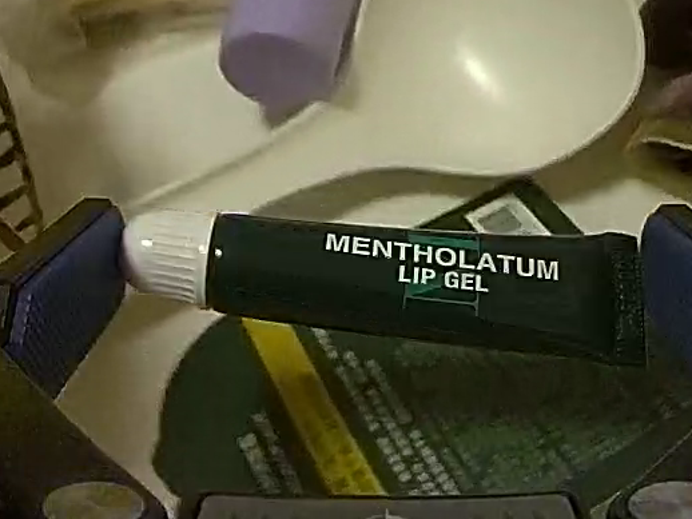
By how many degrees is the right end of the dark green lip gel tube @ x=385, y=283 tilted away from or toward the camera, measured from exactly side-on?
3 degrees away from the camera
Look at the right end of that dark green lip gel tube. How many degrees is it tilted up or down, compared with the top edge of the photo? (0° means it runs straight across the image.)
6 degrees down
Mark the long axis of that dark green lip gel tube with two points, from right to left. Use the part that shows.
x=649, y=306 and x=123, y=246
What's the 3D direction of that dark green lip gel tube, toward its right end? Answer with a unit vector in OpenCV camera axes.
[0.99, 0.12, 0.01]
